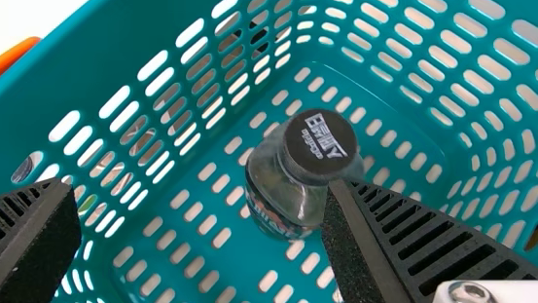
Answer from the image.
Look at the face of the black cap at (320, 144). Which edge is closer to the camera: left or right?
left
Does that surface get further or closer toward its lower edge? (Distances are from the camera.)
closer
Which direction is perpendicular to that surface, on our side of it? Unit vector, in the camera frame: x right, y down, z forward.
x=0.11, y=-0.34, z=-0.94
